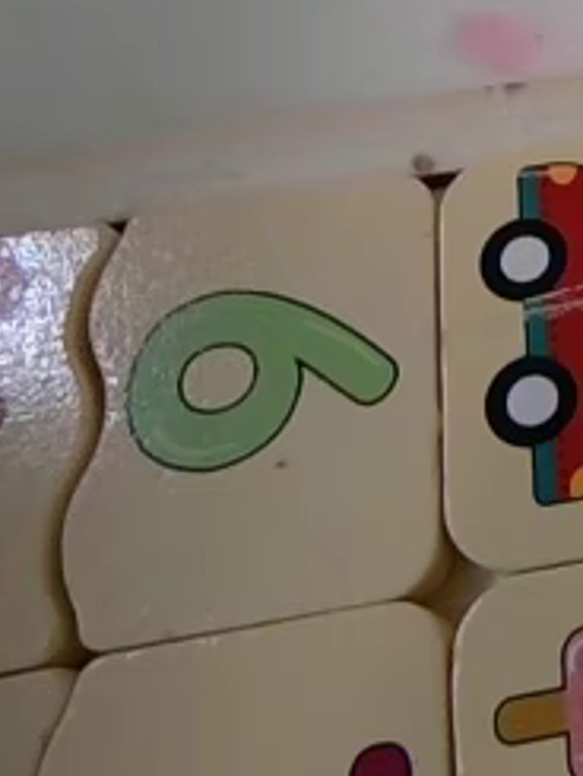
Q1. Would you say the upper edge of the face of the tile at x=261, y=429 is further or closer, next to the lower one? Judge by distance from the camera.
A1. Further.

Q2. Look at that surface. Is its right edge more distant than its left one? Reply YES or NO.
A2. NO

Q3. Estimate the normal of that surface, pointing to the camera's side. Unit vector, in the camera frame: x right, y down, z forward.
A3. [-0.40, -0.30, -0.87]

